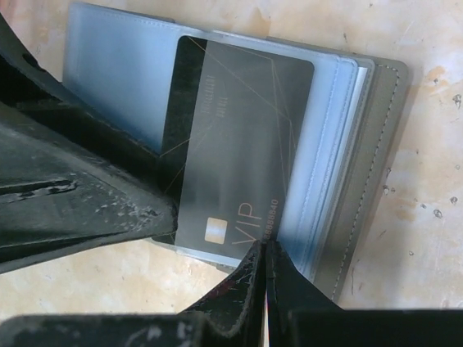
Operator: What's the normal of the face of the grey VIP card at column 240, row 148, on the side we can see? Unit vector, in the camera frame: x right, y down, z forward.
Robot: (-0.33, 0.10, -0.94)
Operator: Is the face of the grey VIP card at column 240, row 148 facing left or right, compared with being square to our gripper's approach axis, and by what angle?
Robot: 16° left
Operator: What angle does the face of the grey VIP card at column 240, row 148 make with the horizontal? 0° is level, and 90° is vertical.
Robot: 11°
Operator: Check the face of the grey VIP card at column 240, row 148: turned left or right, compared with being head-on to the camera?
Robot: left
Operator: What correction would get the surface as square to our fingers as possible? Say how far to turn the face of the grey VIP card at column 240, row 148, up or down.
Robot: turn it 40° down
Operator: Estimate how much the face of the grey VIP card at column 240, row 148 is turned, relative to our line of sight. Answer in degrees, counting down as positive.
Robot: 2
